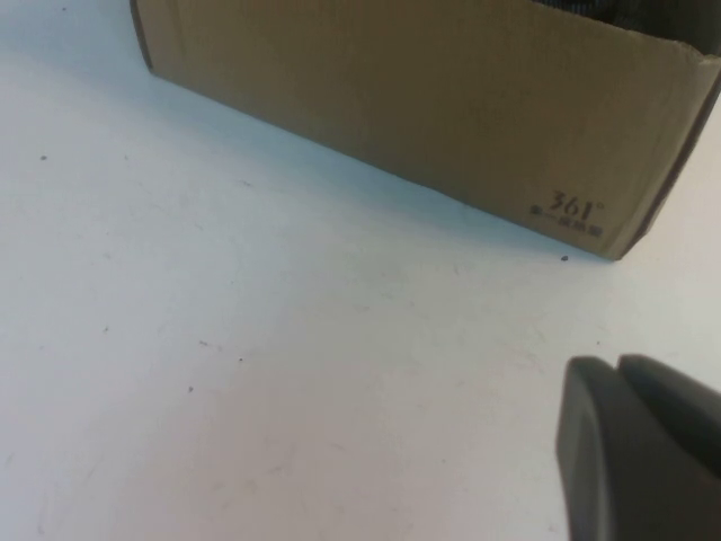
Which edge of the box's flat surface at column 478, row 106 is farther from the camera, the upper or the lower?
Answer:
lower
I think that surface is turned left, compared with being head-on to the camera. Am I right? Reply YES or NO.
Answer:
YES
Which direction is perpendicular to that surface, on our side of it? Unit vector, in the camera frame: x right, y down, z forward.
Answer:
x=-0.49, y=0.69, z=-0.54
